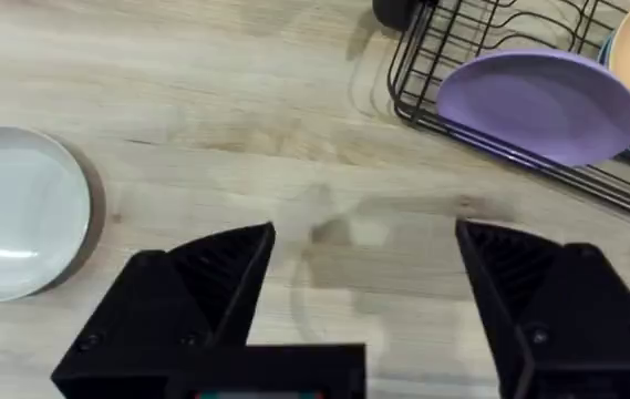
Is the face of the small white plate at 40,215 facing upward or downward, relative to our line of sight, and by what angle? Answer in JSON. {"direction": "up", "degrees": 4}
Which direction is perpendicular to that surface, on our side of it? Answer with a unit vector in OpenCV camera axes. (-0.04, -0.08, -1.00)
